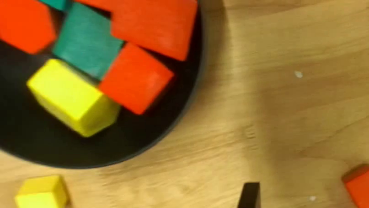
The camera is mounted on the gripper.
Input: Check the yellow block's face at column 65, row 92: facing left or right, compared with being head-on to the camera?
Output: left
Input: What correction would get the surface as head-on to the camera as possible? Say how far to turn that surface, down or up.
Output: turn it 17° down
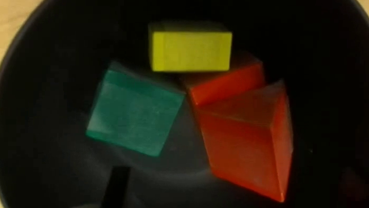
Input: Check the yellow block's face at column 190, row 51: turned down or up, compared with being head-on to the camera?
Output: down
